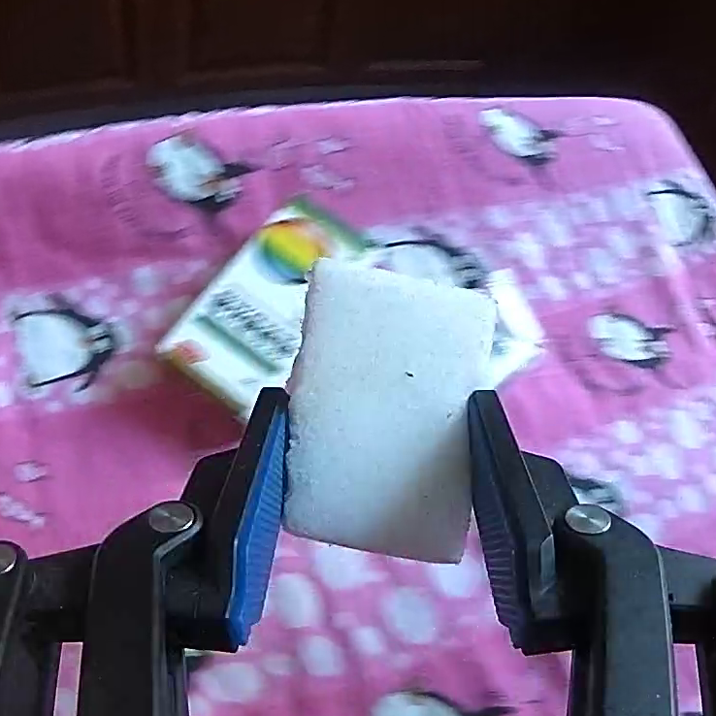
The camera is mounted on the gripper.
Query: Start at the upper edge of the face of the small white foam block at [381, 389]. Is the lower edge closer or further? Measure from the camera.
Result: Closer.
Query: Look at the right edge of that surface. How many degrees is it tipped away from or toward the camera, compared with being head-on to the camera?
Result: Away by 6°.
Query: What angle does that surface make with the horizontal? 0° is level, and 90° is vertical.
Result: 19°.
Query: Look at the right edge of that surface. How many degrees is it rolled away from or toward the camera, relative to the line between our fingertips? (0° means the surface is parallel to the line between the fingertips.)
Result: Away by 5°.
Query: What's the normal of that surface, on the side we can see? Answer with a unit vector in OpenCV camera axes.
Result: [0.07, -0.23, -0.97]
